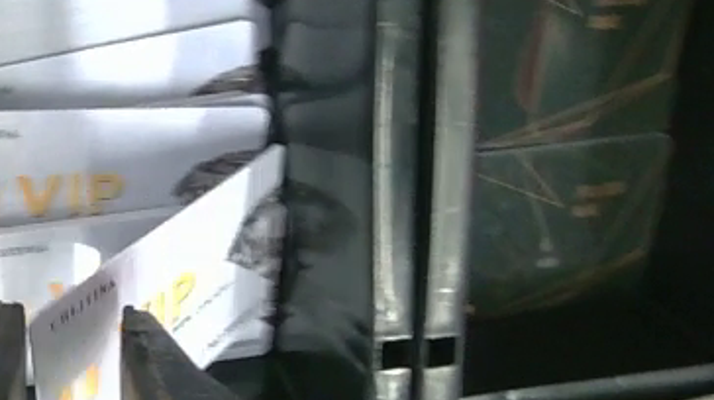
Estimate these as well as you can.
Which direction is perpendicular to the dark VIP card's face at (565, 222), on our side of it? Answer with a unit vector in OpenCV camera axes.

[0.36, 0.25, -0.90]

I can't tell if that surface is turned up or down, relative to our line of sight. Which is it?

down

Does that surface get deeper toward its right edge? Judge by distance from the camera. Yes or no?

yes

